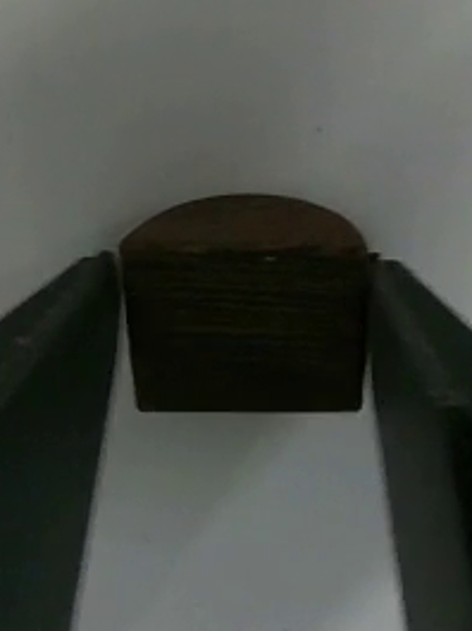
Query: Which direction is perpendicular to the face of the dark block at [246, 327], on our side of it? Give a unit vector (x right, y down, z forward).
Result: (-0.04, 0.54, -0.84)
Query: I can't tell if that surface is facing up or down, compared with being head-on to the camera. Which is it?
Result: down
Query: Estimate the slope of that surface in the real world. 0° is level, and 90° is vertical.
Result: 3 deg
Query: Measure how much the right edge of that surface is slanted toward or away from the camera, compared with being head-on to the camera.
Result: toward the camera by 2 deg
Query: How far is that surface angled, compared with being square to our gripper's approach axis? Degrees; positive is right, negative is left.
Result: 0
